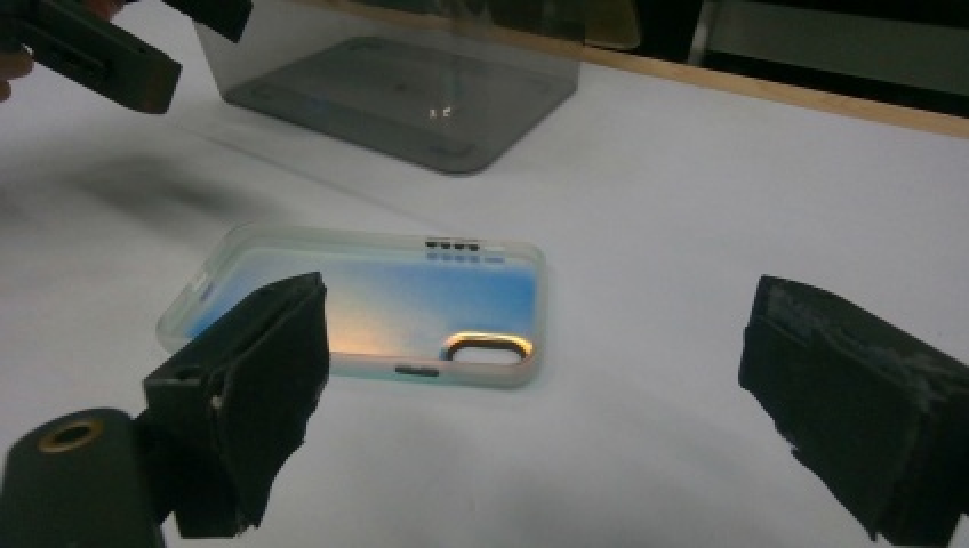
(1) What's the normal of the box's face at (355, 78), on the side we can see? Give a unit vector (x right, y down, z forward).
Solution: [-0.51, 0.57, -0.64]
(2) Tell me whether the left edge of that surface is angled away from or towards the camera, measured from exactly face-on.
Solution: Away from the camera.
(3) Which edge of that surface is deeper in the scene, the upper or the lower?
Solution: The lower edge.
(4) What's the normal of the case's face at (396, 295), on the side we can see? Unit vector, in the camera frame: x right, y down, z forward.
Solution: [-0.01, -0.73, -0.69]
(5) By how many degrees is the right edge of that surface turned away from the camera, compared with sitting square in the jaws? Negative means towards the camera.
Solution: -1
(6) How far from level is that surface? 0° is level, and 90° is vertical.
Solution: 1°.
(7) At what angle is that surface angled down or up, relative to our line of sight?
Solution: 45° up.
